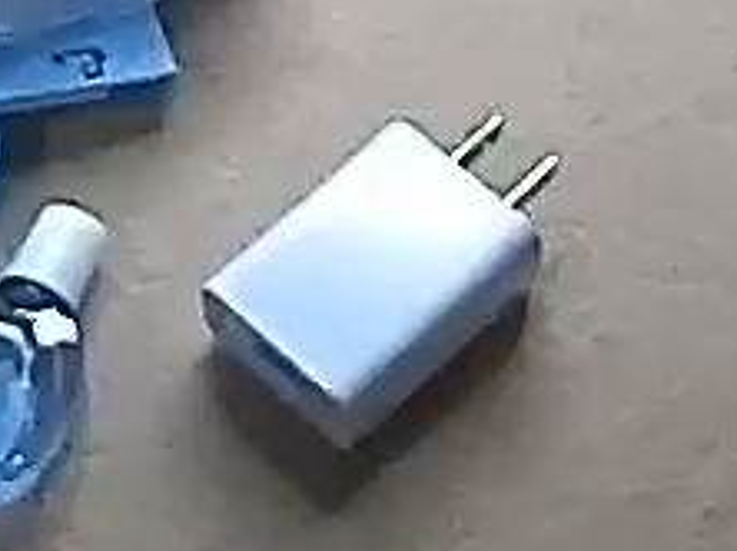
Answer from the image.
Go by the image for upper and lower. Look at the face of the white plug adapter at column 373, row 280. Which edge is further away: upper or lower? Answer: The upper edge
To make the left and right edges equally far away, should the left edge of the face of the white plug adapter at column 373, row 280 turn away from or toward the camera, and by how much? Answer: Turn it 1 degree away from the camera
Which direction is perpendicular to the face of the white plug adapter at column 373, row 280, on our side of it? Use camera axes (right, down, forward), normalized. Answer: x=0.01, y=-0.42, z=-0.91
